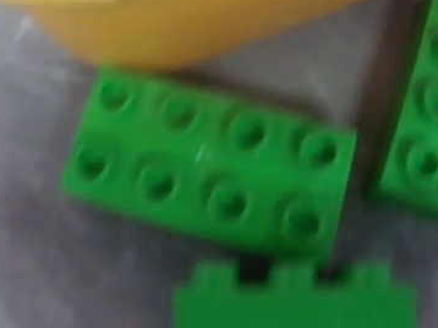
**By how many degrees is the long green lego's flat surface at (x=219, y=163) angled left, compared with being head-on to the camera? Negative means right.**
1

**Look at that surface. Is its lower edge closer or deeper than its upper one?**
Closer

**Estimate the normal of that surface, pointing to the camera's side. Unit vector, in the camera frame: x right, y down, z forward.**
(-0.02, -0.24, -0.97)

